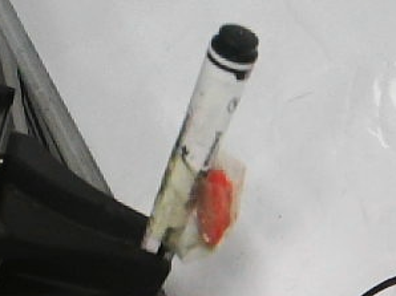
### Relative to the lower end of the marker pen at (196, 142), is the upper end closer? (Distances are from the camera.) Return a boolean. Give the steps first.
Ends: upper (242, 26); lower (153, 252)
Axis, lower to upper (right, down, forward): x=0.32, y=-0.79, z=-0.51
Result: True

